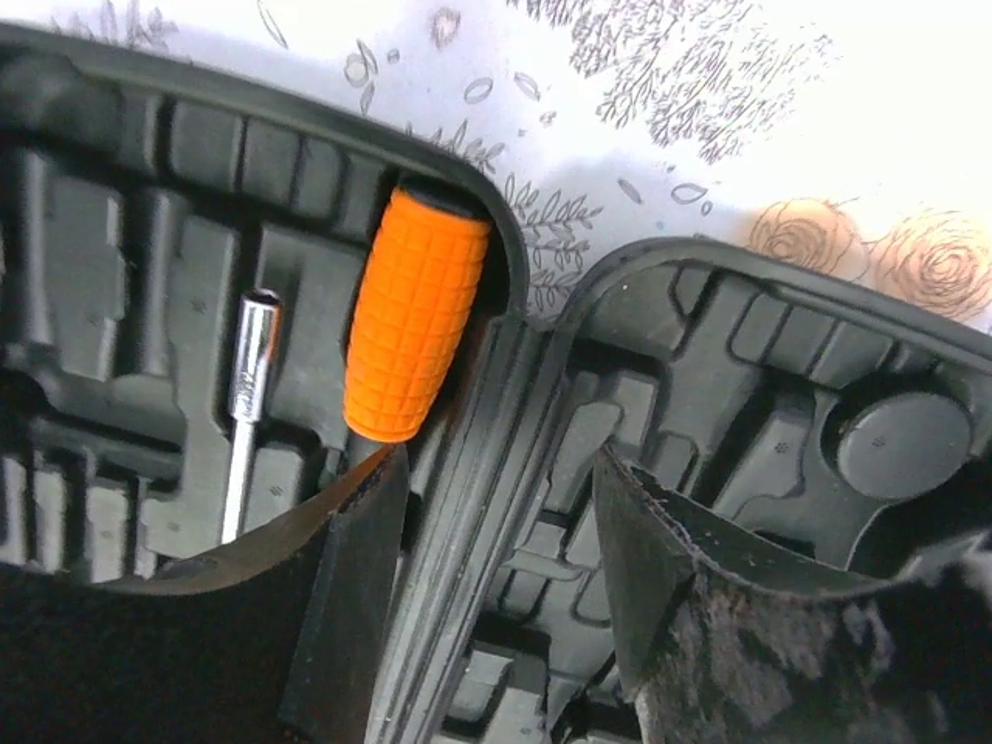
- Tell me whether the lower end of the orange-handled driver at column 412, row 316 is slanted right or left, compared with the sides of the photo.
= Left.
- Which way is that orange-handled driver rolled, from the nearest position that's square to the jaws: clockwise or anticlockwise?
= Clockwise.
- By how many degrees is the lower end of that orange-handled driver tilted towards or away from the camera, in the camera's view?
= Away by 24 deg.
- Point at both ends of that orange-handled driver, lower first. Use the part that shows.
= column 379, row 441 and column 445, row 188
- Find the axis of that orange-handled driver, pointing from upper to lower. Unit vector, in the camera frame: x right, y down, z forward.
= x=-0.29, y=0.85, z=0.44
